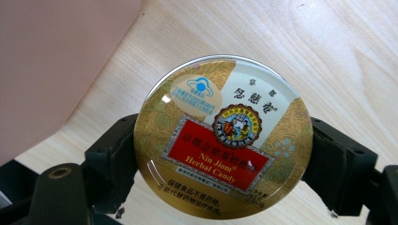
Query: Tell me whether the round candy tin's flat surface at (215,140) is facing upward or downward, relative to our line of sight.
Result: downward
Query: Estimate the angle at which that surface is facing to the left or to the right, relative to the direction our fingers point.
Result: to the left by 2 degrees
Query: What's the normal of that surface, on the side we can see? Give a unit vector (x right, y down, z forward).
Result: x=-0.03, y=0.27, z=-0.96
